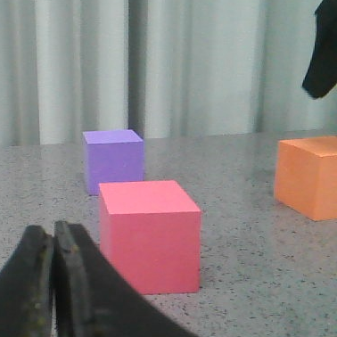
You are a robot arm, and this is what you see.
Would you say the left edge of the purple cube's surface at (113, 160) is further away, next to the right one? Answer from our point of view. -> no
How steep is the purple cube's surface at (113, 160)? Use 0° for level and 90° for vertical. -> 89 deg
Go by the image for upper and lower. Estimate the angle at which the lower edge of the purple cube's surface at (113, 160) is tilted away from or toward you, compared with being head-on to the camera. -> away from me by 18 deg
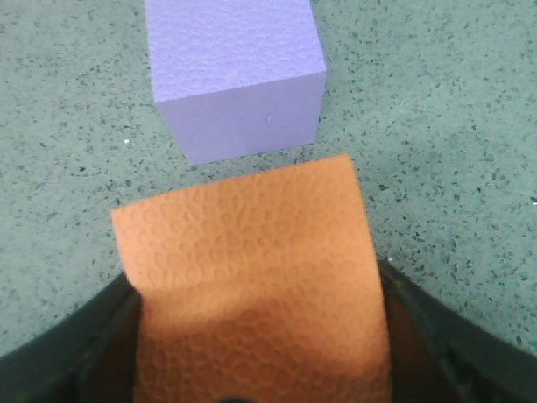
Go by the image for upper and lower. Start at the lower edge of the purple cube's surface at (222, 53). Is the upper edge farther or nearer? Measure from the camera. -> farther
